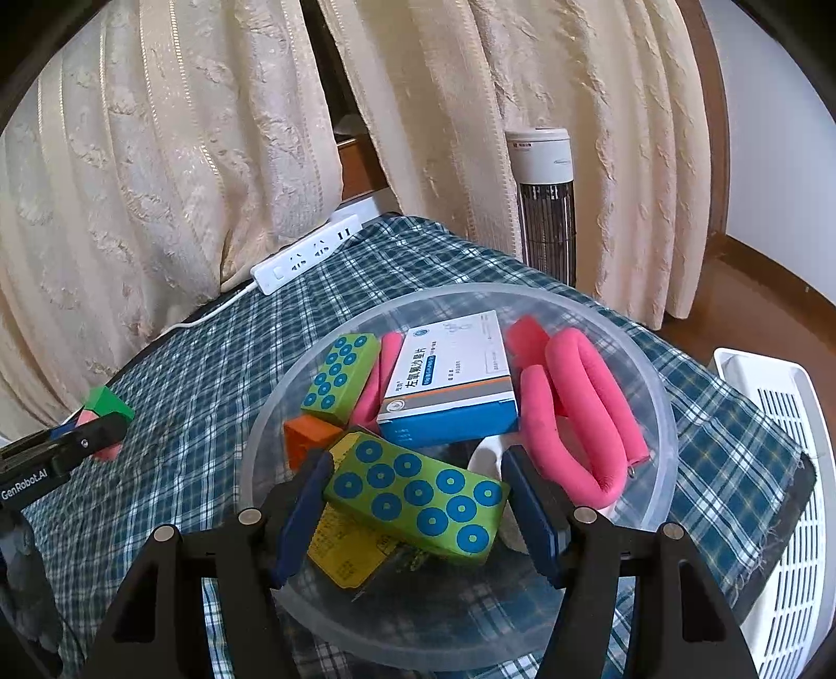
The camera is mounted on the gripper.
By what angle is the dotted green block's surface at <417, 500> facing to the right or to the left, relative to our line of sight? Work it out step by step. Normal (right, down, forward): (-0.05, -0.74, -0.67)
Result: To the left by 3°.
